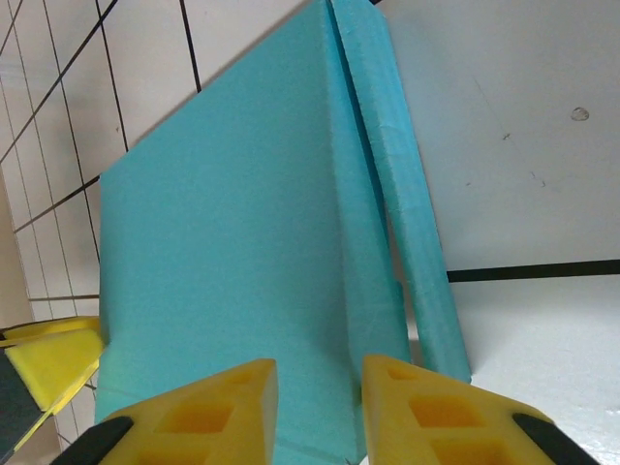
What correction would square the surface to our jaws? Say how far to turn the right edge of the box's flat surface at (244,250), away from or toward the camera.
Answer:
turn it away from the camera by 44°
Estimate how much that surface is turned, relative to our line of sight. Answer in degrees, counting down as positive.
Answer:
-5
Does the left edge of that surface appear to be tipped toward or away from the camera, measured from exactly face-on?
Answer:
away
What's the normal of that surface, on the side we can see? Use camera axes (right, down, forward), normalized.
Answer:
(-0.70, -0.08, -0.71)
